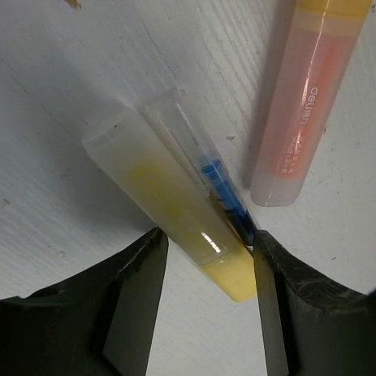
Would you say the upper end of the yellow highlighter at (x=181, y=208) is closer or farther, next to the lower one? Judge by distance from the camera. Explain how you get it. Ends: upper (x=103, y=121); lower (x=256, y=293)
Axis, lower to upper (right, down, forward): (-0.56, -0.68, -0.47)
Result: closer
